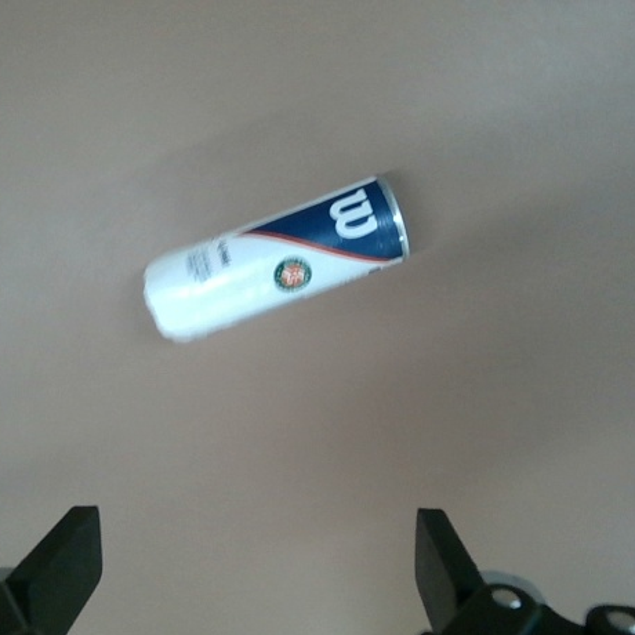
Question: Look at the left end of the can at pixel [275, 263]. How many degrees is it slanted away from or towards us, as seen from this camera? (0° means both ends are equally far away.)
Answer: 4 deg away

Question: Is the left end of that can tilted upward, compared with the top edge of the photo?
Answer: No

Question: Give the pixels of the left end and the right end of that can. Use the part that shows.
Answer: [151, 313] and [400, 212]

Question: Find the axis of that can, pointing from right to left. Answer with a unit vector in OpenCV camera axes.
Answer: x=-0.93, y=0.37, z=0.03

